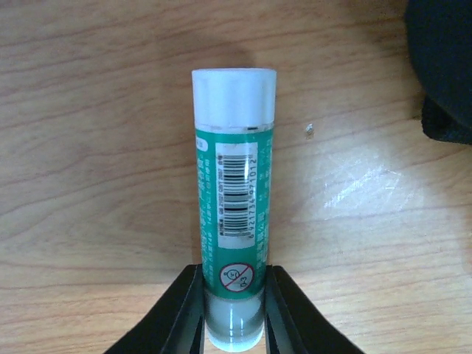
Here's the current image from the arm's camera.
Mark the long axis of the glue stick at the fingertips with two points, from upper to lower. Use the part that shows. x=236, y=67 and x=232, y=352
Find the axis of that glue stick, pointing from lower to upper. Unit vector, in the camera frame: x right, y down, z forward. (0.01, -0.94, -0.34)
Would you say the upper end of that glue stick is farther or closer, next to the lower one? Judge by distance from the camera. Closer
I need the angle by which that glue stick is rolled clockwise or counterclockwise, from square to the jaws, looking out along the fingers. 1° clockwise
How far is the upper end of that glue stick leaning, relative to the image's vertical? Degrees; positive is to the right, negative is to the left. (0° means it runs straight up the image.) 1
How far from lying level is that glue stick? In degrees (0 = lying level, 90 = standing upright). 2°
